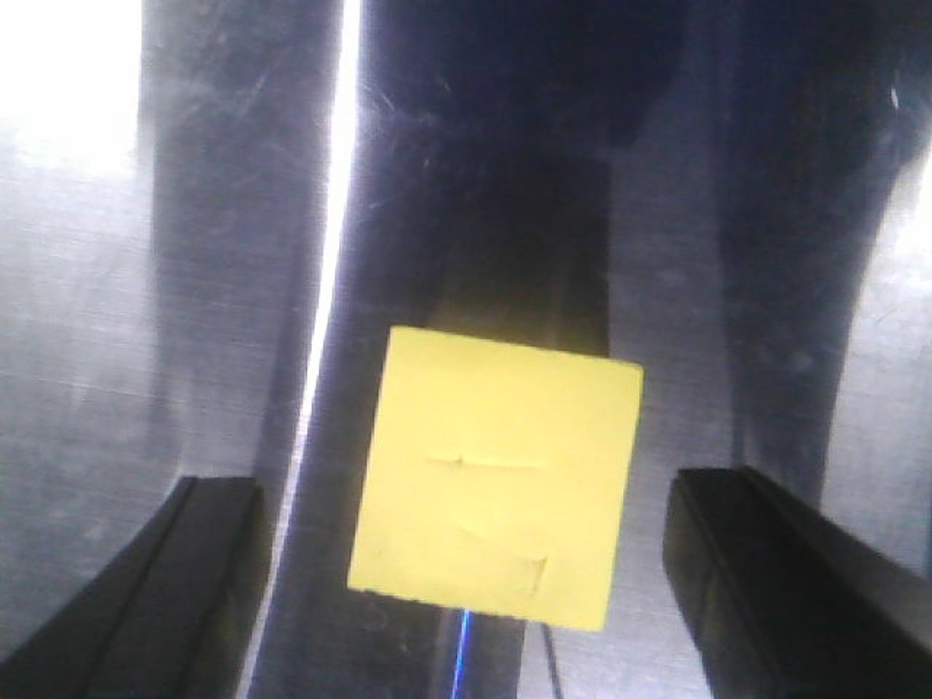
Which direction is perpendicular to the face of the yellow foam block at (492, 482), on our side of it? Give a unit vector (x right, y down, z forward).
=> (-0.11, -0.04, -0.99)
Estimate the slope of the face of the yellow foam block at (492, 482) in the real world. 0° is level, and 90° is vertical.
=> 1 degree
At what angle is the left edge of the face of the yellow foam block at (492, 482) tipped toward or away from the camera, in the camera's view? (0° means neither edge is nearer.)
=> away by 4 degrees
